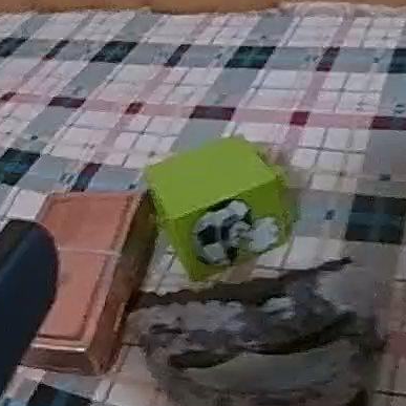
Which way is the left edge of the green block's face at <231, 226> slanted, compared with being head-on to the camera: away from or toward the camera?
toward the camera
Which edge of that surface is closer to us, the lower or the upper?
the upper edge
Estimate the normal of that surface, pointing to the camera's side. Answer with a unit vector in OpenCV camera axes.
[0.35, 0.54, -0.76]
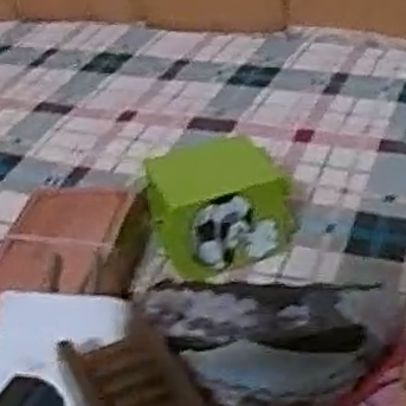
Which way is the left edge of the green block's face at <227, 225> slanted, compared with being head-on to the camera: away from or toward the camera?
toward the camera
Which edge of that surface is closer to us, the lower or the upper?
the upper edge
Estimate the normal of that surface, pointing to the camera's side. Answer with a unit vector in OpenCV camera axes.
[0.35, 0.47, -0.81]
